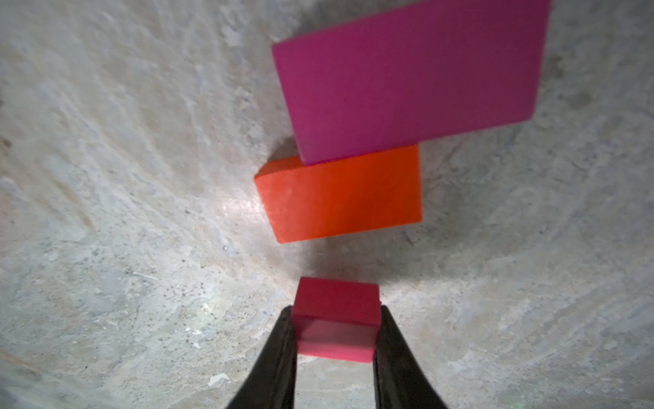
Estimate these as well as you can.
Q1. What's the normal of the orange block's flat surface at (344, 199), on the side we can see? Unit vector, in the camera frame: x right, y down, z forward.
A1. [-0.07, 0.48, -0.87]

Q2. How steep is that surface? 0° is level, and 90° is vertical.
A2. 2°

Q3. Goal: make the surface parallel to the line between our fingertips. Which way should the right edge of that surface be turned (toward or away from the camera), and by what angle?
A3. turn it 2° away from the camera

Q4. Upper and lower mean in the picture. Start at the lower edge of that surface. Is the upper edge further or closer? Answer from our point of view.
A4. closer

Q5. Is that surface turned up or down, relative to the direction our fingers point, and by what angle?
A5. 2° down

